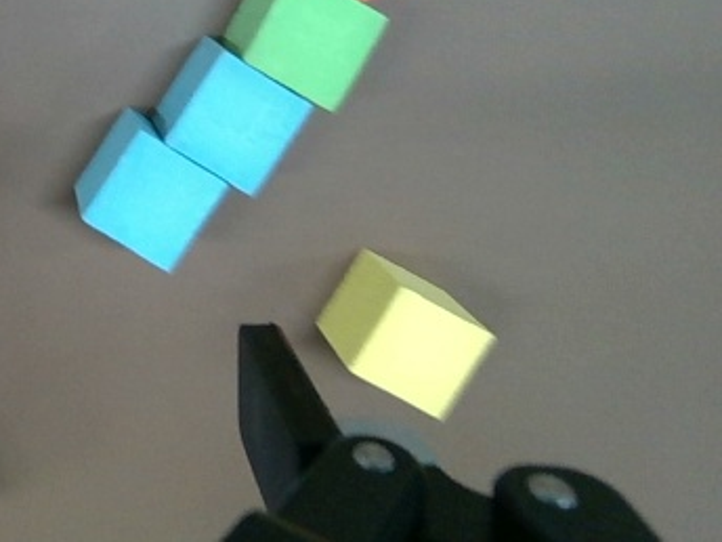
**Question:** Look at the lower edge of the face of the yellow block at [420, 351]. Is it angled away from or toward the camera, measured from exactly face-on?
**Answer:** away

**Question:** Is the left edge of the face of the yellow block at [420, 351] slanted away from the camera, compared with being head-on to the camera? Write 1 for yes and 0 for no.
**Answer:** 0

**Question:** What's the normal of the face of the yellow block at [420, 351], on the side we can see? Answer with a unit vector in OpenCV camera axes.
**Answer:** [0.31, 0.39, -0.87]

